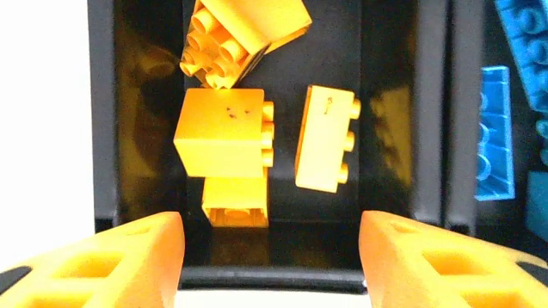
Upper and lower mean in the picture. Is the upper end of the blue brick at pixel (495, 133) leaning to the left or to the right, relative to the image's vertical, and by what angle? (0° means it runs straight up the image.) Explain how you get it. Ends: upper (495, 66); lower (495, 202)
Result: 0 degrees
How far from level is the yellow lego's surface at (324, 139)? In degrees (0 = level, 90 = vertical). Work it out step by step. Normal (right, down, forward): [-0.04, 0.21, -0.98]
Up: [-0.04, 0.23, -0.97]
Result: 1 degree
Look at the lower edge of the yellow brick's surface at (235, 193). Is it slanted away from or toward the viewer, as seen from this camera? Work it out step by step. Normal (right, down, forward): [-0.01, -0.32, -0.95]
Result: toward the viewer
